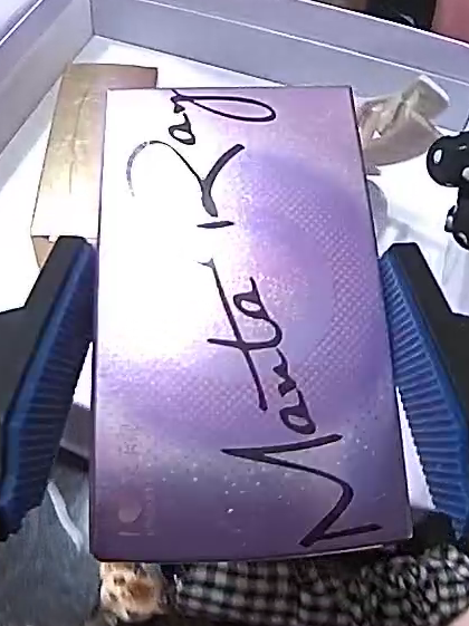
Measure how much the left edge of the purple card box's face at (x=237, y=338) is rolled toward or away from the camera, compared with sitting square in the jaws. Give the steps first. Normal (right, down, forward): [0.08, -0.29, -0.95]
Line between the fingertips: [1.00, 0.00, 0.02]
Result: 3 degrees toward
